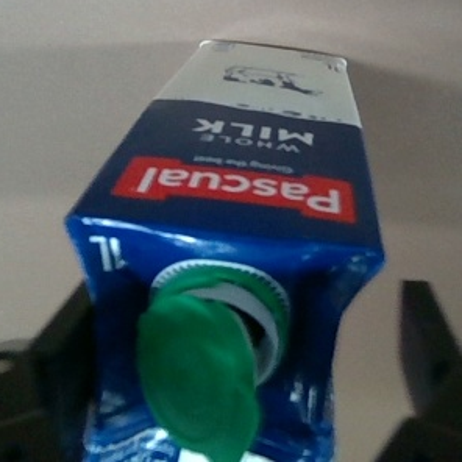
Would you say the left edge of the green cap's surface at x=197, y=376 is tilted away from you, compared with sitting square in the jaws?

Yes

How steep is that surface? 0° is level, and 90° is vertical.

21 deg

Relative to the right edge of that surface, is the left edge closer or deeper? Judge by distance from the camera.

Deeper

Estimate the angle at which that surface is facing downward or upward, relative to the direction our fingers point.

Up by 1 deg

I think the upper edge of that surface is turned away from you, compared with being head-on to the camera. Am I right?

No

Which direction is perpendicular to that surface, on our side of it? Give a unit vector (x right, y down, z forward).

[-0.42, 0.28, -0.86]

